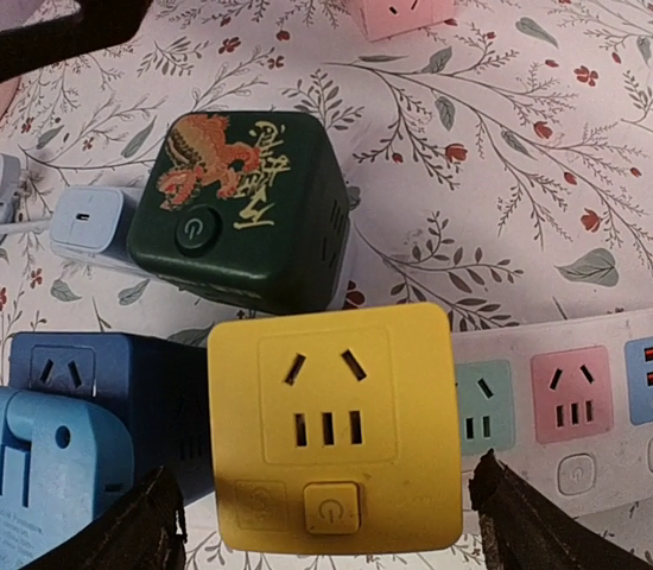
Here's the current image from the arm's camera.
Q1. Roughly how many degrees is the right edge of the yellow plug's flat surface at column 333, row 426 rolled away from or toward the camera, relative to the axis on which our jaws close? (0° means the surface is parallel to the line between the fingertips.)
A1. Toward the camera by 10°.

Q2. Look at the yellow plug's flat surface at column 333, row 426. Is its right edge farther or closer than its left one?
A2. Closer.

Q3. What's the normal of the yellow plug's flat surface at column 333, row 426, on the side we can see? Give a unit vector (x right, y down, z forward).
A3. (-0.18, -0.24, -0.96)

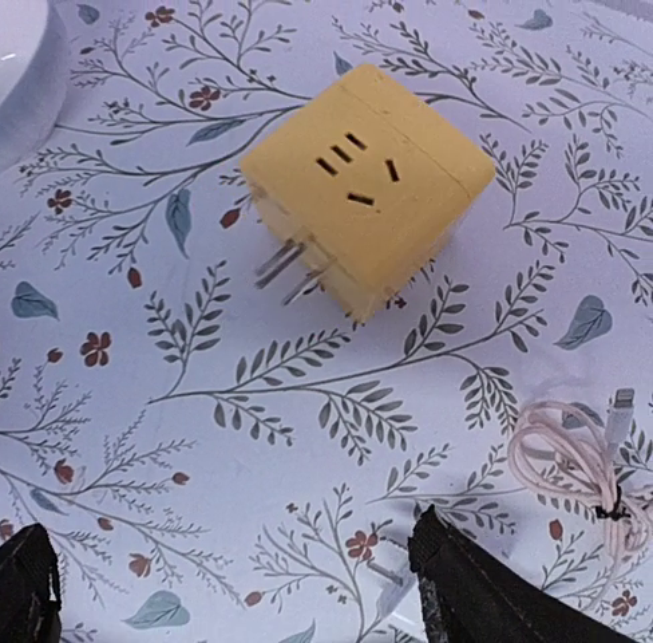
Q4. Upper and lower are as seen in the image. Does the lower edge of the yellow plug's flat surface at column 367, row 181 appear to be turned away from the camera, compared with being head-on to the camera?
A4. No.

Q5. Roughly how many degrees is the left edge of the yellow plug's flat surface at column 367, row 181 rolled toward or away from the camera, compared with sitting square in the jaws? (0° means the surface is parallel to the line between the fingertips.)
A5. Away from the camera by 13°.

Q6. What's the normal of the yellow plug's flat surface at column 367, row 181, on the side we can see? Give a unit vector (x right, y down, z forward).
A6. (-0.02, -0.13, -0.99)

